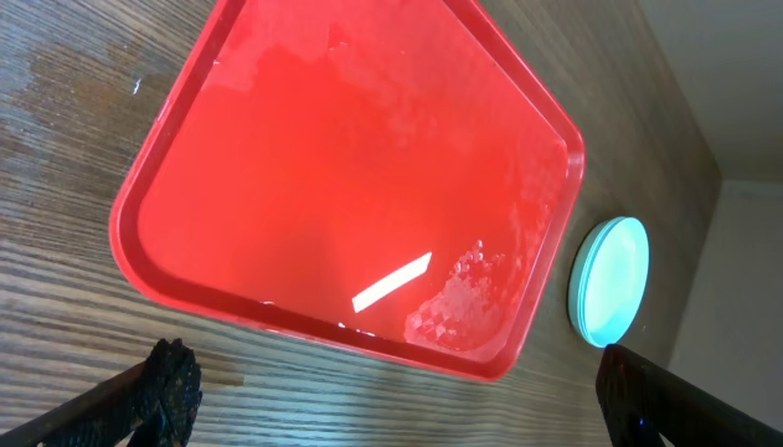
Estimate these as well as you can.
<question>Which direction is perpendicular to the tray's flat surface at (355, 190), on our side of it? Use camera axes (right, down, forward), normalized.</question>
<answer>x=0.59, y=0.15, z=-0.79</answer>
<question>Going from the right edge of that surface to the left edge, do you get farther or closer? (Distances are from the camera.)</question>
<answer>closer</answer>
